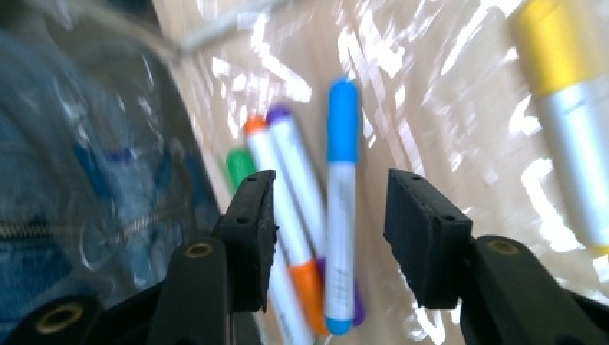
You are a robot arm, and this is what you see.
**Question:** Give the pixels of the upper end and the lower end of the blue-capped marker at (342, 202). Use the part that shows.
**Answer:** (345, 79) and (337, 334)

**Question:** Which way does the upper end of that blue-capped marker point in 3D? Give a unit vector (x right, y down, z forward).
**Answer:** (0.03, -1.00, -0.03)

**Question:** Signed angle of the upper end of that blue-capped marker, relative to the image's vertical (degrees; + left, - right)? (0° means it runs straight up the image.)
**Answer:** -2

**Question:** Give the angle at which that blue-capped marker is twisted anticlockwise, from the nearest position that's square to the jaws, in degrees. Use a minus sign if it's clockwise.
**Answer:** -1

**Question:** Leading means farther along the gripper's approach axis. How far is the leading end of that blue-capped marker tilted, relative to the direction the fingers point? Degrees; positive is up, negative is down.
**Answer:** 74

